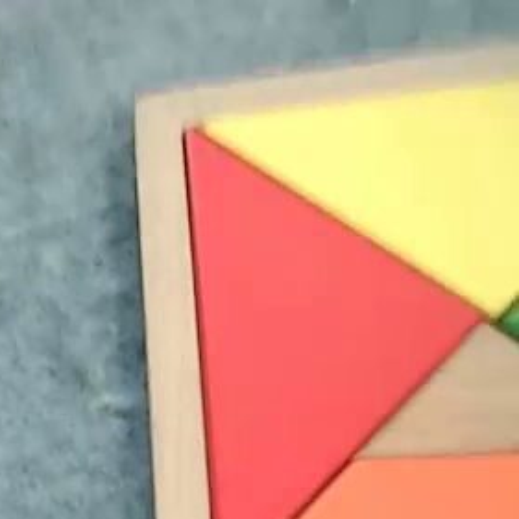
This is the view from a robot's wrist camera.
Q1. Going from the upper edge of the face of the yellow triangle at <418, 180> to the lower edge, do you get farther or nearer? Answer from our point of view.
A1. nearer

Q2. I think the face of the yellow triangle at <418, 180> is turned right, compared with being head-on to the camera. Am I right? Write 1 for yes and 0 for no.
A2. 1

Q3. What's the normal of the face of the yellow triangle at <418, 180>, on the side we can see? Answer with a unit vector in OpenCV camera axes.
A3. (0.09, -0.50, -0.86)

